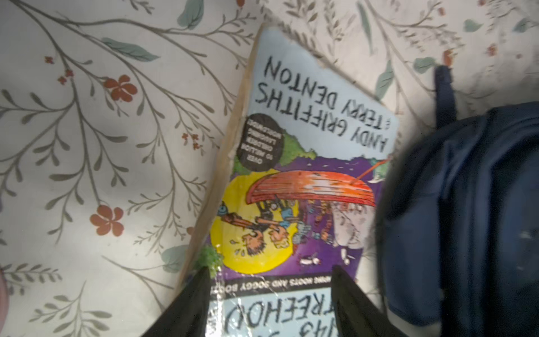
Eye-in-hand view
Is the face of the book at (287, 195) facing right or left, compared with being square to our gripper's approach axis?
right
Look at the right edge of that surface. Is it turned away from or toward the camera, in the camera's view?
away
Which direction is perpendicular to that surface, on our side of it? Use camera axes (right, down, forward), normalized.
x=0.36, y=0.09, z=-0.93
